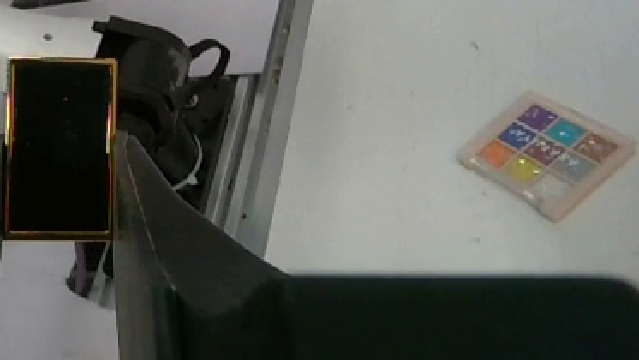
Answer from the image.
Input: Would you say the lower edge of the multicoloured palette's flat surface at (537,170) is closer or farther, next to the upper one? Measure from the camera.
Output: Closer
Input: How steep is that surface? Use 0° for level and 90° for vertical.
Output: 1°
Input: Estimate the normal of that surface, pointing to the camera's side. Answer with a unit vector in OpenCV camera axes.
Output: x=-0.21, y=-0.54, z=-0.81
